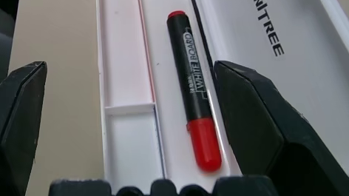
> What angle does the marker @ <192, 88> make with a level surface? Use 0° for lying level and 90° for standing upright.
2 degrees.
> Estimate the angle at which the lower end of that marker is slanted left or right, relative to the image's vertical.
Right by 12 degrees.
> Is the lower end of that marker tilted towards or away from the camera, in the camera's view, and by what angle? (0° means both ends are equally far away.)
Towards by 23 degrees.
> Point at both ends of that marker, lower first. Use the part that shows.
<210, 171> and <175, 11>
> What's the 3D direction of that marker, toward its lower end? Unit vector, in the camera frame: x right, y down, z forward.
x=0.15, y=0.93, z=-0.35
